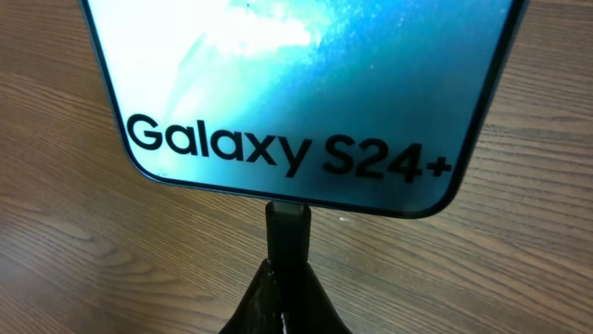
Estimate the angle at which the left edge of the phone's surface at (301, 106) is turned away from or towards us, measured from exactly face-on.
Away by 8°
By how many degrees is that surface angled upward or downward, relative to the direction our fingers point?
Down by 3°
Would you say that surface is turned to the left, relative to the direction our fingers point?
Yes
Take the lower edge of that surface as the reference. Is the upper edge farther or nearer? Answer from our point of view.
Nearer
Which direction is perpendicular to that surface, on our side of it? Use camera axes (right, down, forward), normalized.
x=-0.15, y=0.47, z=-0.87
